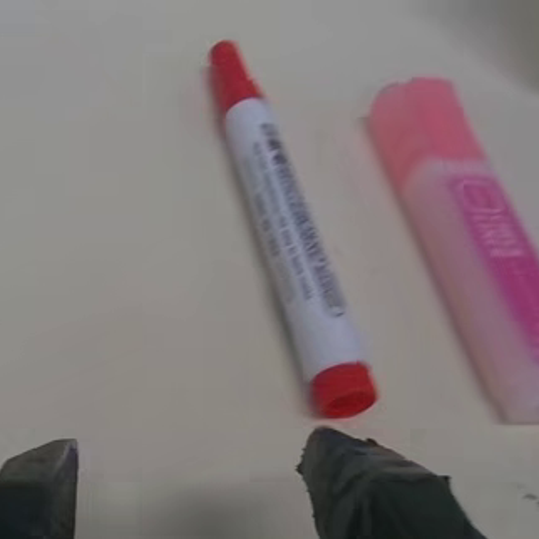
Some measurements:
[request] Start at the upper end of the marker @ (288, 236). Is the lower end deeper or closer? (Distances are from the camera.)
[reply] closer
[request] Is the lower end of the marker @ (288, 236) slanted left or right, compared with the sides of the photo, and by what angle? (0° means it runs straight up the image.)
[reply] right by 20 deg
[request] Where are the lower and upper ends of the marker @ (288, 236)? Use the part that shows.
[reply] (353, 415) and (217, 44)
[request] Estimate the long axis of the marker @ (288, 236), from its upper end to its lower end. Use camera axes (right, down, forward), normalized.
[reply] x=0.26, y=0.74, z=-0.62
